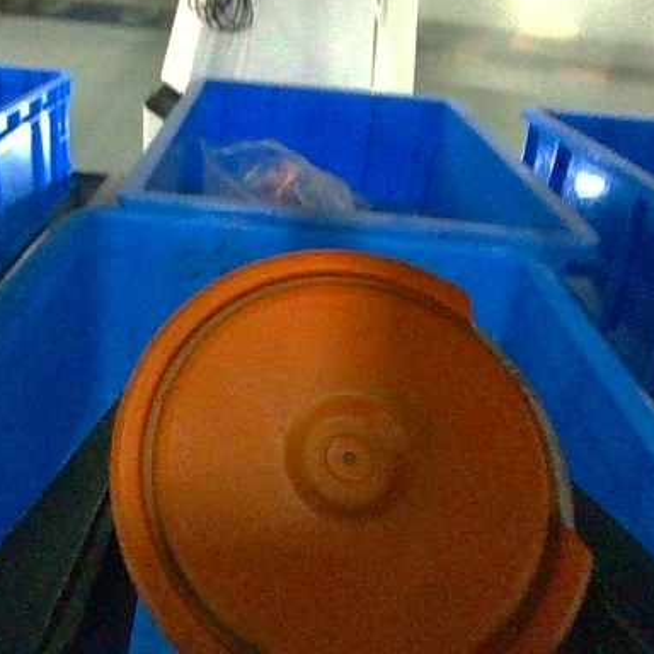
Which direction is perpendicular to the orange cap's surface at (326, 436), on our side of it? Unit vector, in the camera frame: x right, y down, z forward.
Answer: [0.12, -0.13, -0.99]
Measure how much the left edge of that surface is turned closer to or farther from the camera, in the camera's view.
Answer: Closer by 7 deg.
